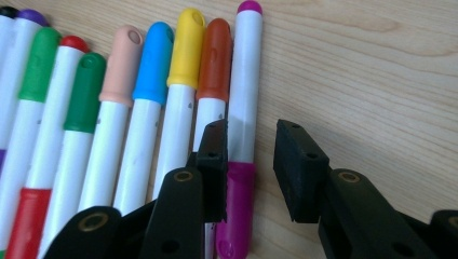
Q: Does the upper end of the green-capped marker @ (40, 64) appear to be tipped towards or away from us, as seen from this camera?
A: Away
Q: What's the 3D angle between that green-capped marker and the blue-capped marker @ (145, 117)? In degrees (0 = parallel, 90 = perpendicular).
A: 3 degrees
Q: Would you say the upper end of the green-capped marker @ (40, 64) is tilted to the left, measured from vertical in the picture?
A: Nope
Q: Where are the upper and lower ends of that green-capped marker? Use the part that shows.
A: (49, 27) and (31, 101)
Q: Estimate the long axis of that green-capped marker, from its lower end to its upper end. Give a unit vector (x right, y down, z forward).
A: [0.11, -0.98, 0.15]
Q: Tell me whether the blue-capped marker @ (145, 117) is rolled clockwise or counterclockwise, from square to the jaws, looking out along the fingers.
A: CW
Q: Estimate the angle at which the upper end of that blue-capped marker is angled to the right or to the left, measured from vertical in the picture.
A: Right by 11 degrees
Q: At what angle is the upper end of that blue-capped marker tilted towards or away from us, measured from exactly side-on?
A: Away by 7 degrees
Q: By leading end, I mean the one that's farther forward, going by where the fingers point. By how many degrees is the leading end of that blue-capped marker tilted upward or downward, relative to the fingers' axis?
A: Up by 65 degrees
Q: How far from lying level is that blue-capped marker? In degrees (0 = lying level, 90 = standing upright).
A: 2 degrees
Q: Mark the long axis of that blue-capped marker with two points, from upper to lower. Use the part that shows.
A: (164, 23) and (126, 214)
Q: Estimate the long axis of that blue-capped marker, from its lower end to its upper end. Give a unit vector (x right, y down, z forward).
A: [0.15, -0.98, 0.12]
